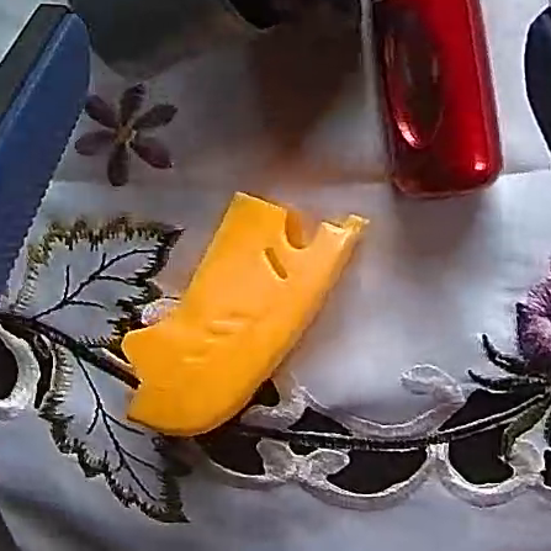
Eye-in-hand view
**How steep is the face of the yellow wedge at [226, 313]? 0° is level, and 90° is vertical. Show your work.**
Normal (right, down, forward): [-0.21, -0.03, -0.98]
Up: [-0.23, 0.14, -0.96]
Result: 10 degrees

